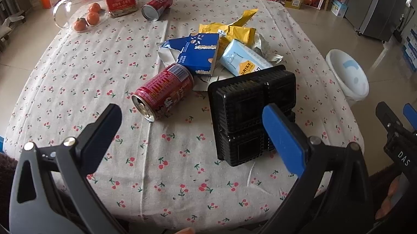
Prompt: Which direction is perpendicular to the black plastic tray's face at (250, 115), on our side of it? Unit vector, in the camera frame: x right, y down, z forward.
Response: (0.27, 0.34, -0.90)

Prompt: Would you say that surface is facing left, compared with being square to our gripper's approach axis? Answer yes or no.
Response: no

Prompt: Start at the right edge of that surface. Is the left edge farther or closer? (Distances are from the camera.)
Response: closer

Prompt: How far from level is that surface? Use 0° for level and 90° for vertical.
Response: 45 degrees

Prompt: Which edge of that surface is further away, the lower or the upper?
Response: the lower edge

